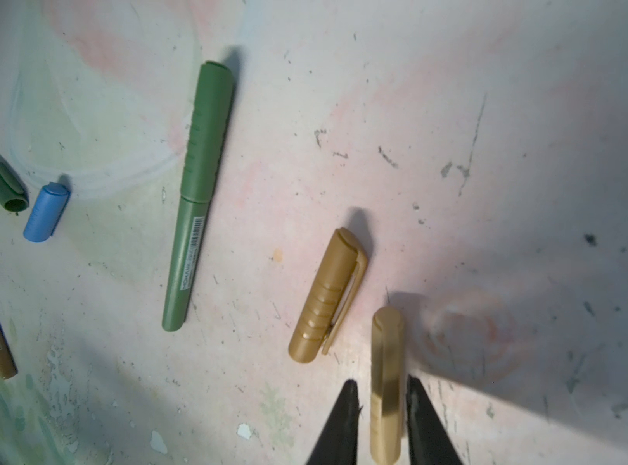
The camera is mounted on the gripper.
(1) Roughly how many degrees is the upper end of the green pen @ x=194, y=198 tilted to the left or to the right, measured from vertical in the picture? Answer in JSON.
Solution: {"direction": "right", "degrees": 10}
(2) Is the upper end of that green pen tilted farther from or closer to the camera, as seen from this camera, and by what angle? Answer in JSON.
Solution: {"direction": "closer", "degrees": 26}
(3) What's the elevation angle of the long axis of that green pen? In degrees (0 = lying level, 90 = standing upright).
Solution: 1°
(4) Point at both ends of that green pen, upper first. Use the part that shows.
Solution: x=217, y=62 and x=172, y=331
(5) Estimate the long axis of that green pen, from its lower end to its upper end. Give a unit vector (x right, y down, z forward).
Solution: x=0.31, y=-0.87, z=-0.38
